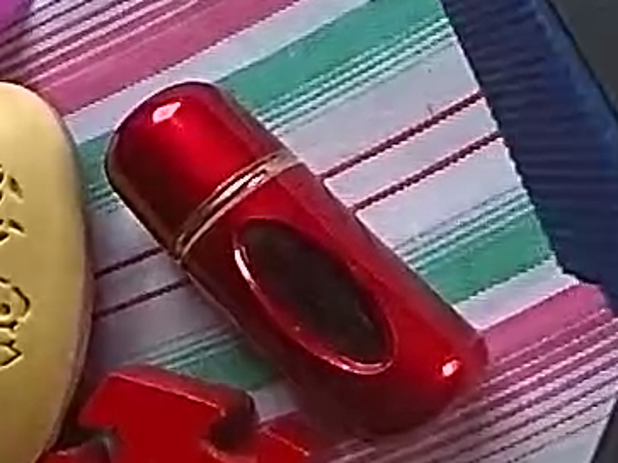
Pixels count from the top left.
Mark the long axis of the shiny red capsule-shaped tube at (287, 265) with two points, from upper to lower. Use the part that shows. (142, 103) and (439, 416)
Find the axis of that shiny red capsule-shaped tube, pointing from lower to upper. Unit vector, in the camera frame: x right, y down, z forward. x=-0.66, y=-0.73, z=0.17
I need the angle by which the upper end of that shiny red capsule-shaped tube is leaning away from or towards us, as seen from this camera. Away by 9 degrees.
